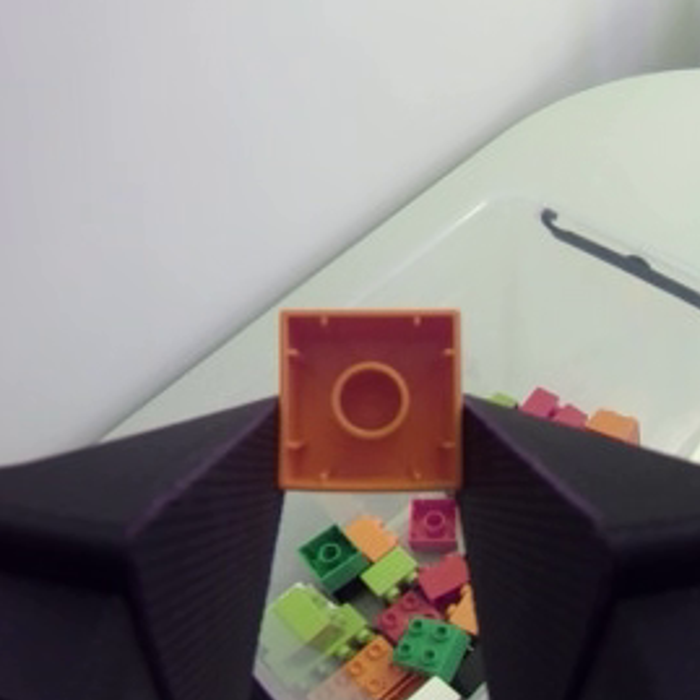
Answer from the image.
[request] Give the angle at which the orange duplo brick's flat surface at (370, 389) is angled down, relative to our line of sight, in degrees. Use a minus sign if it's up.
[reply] -2
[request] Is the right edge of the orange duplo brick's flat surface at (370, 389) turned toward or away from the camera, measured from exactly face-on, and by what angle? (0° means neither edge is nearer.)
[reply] toward by 1 degree
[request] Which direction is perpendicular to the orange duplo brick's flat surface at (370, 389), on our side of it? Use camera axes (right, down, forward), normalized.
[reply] [-0.06, -0.10, -0.99]
